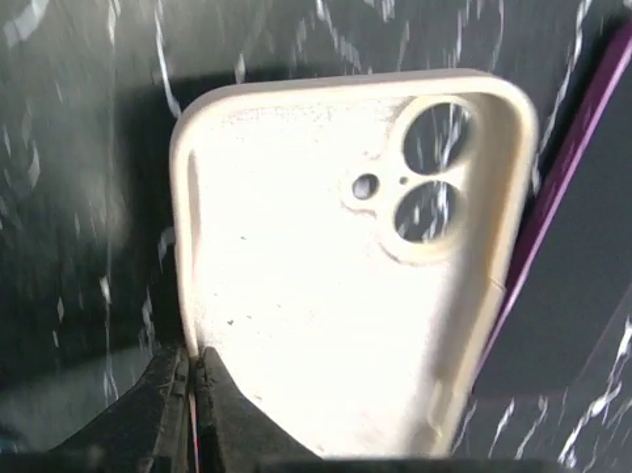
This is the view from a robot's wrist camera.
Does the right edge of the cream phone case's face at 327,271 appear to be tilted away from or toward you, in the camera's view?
away
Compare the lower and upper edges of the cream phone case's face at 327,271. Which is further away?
lower
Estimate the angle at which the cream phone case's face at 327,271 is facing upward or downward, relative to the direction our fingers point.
26° up
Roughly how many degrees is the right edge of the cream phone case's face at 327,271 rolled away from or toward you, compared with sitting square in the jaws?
16° away
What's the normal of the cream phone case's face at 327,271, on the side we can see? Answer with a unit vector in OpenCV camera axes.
[0.44, 0.32, -0.84]
